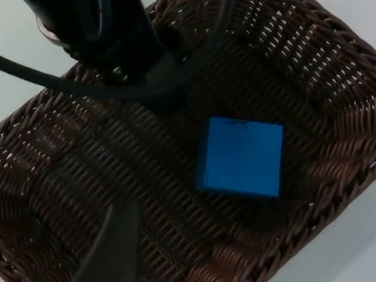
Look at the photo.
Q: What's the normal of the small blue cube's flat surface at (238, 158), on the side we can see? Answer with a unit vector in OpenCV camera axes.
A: [0.10, -0.18, -0.98]
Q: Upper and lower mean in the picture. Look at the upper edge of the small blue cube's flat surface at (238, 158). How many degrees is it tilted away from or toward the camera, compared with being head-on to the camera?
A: Away by 8 degrees
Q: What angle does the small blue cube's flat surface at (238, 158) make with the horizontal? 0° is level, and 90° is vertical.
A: 4 degrees
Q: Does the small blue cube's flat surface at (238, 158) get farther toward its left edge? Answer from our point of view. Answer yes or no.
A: No
